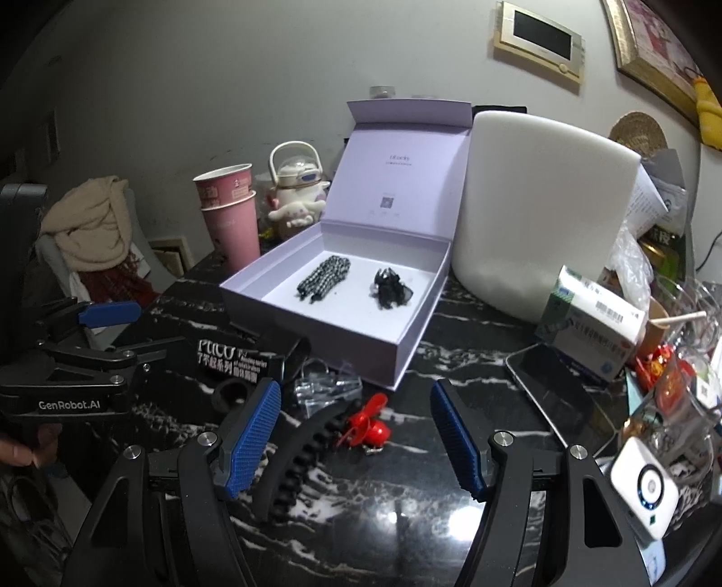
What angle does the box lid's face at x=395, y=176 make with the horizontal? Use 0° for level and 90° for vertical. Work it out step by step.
Normal (right, down, forward): (-0.35, -0.18, -0.92)
Up: (-0.03, -0.83, -0.56)
Result: 47°

